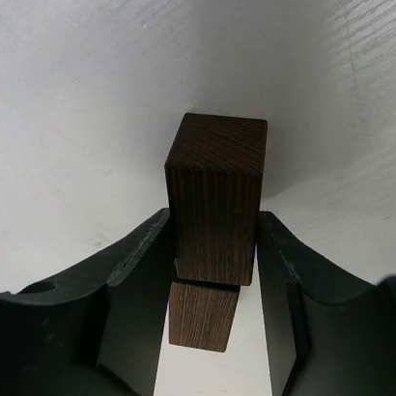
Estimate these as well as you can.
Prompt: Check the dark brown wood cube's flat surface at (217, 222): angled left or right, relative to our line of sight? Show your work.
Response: Normal (right, down, forward): x=-0.21, y=0.68, z=-0.71
Result: Left.

